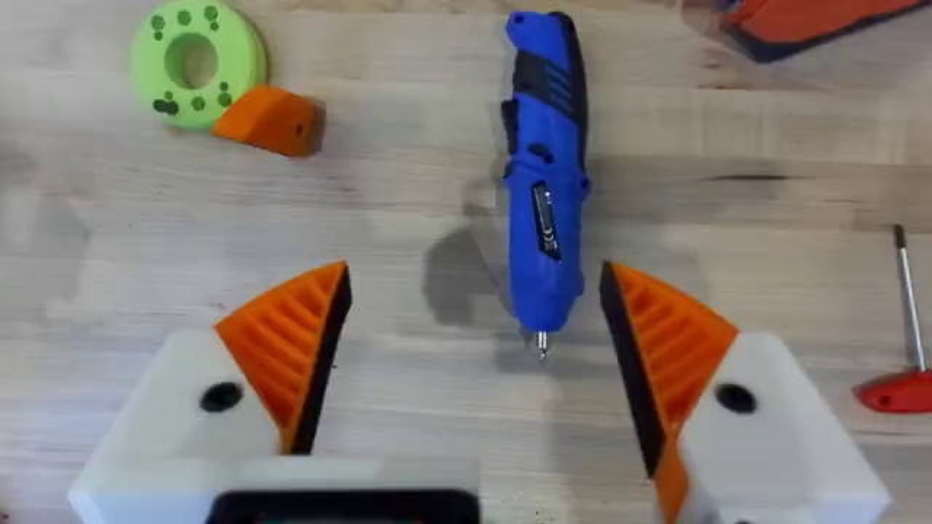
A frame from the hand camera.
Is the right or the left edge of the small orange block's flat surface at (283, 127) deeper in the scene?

Right.

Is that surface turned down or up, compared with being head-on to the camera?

Down.

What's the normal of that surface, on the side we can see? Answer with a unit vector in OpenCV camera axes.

x=0.96, y=0.25, z=-0.10

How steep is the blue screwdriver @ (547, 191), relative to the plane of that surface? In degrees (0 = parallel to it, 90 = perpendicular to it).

14°.

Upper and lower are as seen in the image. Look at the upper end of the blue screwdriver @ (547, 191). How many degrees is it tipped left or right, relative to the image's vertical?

1° right.

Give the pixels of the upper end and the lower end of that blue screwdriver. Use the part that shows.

(549, 10) and (544, 360)

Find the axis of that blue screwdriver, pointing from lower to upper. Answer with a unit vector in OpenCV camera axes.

x=0.01, y=-1.00, z=-0.06

